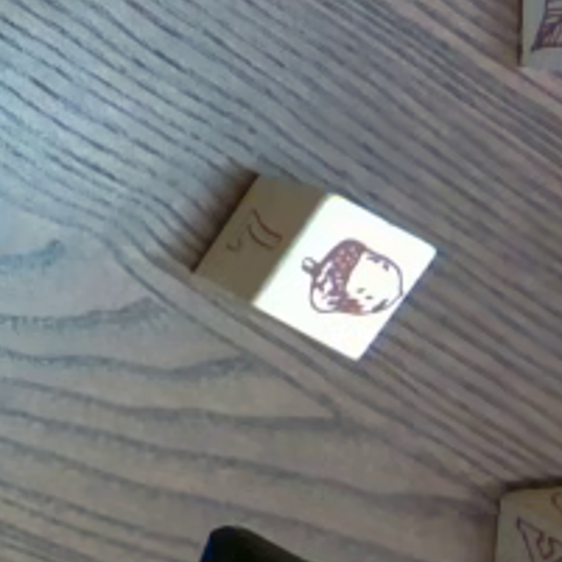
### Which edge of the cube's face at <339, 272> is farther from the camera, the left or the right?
The right edge.

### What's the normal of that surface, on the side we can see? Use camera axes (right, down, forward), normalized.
x=0.47, y=0.26, z=-0.85

